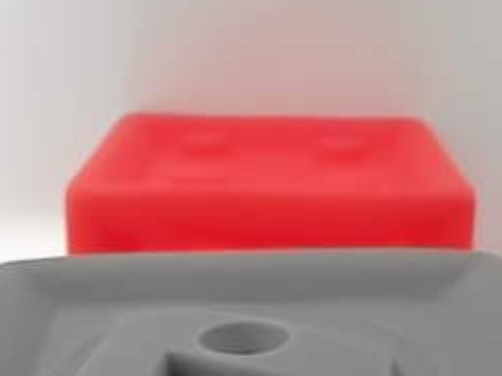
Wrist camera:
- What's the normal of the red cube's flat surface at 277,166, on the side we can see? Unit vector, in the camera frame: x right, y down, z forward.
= [0.01, -0.96, -0.26]
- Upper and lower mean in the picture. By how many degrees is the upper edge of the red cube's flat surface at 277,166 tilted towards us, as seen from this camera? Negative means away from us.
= -76
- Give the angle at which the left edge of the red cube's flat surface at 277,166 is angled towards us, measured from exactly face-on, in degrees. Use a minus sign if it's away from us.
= 4
